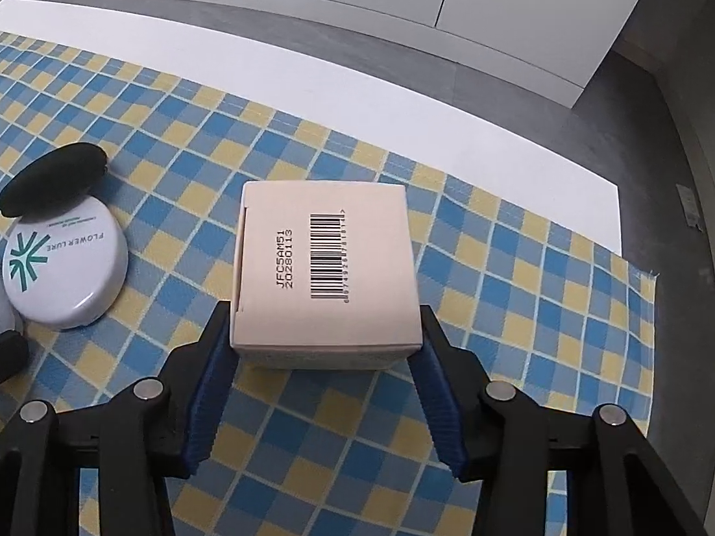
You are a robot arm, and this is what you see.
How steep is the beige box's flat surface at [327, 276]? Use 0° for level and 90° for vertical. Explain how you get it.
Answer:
Normal (right, down, forward): (0.11, -0.36, -0.93)
Up: (0.17, -0.38, -0.91)
Result: 4°
